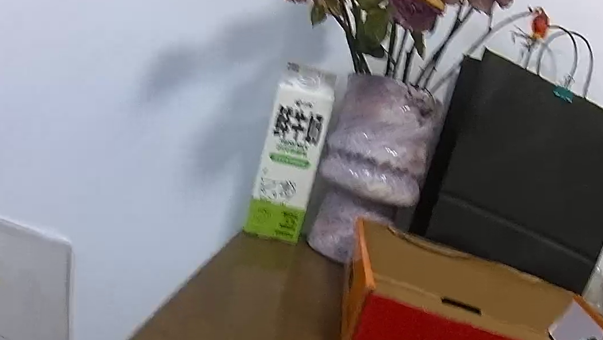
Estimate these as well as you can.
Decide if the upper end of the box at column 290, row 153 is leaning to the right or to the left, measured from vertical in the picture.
to the right
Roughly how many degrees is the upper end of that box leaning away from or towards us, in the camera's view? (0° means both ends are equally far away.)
towards us by 5 degrees
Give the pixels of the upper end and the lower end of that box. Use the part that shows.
column 313, row 68 and column 268, row 238
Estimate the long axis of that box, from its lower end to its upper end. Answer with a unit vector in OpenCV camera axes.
[0.26, -0.96, -0.12]
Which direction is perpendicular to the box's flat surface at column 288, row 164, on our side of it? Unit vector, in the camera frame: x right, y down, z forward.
[0.05, 0.15, -0.99]
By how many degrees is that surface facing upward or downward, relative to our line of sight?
downward by 8 degrees
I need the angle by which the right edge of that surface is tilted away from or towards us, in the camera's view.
away from us by 1 degree
